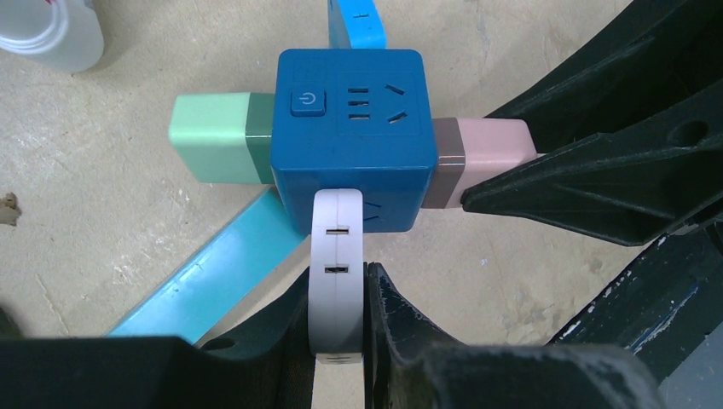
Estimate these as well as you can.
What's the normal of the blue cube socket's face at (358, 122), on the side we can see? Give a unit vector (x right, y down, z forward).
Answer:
(0.01, -0.45, -0.89)
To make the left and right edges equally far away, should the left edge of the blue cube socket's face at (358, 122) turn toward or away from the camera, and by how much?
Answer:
0°.
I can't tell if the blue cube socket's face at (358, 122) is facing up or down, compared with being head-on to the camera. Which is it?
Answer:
Up.
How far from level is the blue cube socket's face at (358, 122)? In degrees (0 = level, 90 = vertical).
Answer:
36°.
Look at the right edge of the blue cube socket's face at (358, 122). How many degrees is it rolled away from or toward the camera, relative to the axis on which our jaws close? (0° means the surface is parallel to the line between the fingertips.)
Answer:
Away by 1°.
